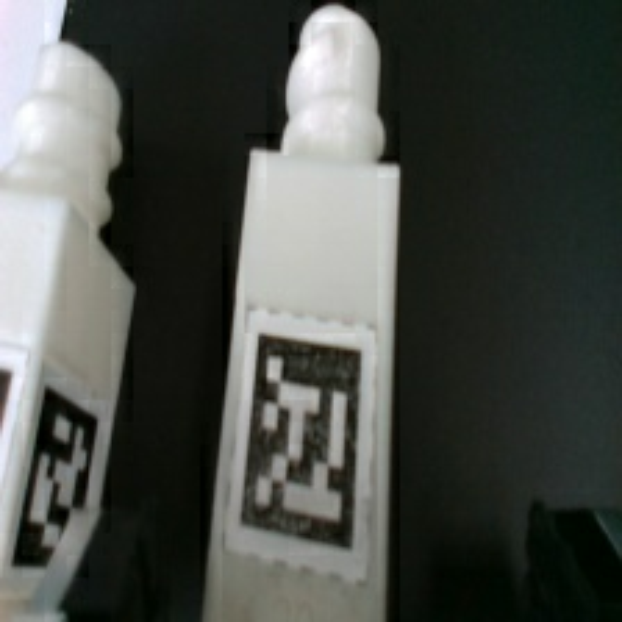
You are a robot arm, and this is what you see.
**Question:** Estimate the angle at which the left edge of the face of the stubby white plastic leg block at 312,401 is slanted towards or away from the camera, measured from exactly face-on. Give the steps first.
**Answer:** Normal (right, down, forward): [-0.12, -0.33, -0.94]
Result: 7 degrees away

